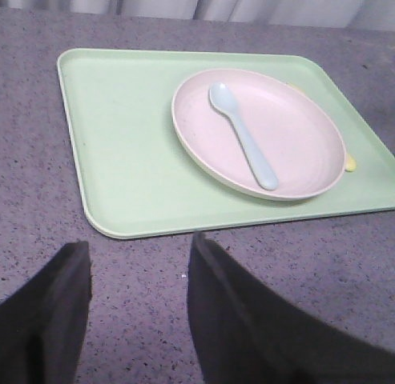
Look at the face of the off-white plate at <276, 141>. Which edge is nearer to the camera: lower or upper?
The lower edge.

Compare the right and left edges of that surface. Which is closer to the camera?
The left edge.

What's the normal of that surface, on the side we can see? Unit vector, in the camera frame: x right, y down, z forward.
(0.29, -0.60, -0.75)

